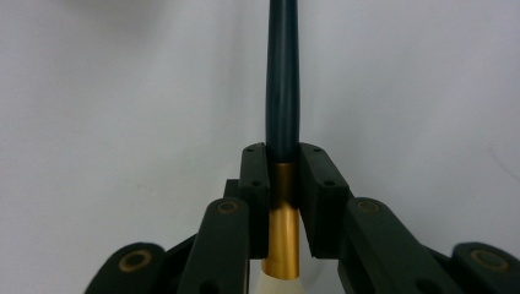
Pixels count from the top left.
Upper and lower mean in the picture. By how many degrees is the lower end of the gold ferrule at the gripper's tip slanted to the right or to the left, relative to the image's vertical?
1 deg to the right.
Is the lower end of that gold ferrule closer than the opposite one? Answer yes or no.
No.
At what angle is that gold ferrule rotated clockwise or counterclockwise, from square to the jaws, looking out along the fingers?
1 deg counterclockwise.
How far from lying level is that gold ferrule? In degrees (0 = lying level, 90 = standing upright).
2 deg.
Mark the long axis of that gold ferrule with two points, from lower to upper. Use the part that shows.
(285, 279) and (284, 163)
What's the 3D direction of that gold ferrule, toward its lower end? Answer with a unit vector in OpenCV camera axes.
x=0.02, y=0.99, z=0.10
